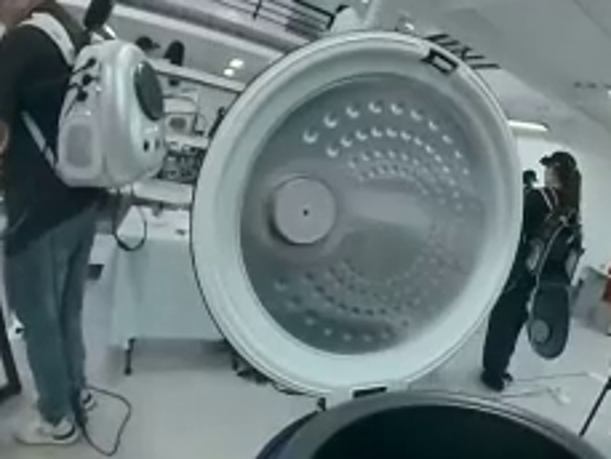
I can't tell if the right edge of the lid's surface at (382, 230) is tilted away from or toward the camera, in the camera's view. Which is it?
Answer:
Away.
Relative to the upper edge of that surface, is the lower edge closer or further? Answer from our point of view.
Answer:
Further.
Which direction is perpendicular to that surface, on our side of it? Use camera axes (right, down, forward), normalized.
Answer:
(0.35, 0.21, -0.91)
